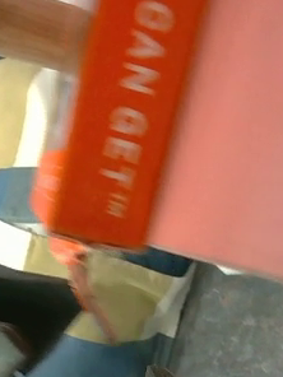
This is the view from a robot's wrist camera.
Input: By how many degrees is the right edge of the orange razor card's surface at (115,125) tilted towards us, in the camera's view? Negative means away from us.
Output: -3
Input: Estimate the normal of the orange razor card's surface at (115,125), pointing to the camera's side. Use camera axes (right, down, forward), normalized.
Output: [0.10, -0.04, -0.99]
